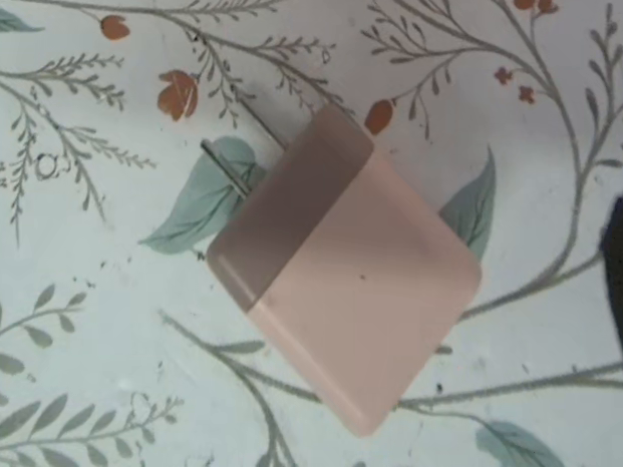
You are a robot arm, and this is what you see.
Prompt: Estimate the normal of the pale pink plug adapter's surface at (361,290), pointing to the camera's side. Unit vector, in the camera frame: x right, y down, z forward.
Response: x=0.02, y=0.24, z=-0.97

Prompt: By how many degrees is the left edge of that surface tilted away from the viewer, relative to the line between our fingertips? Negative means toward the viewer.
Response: 1

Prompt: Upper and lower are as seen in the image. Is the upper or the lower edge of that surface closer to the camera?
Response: upper

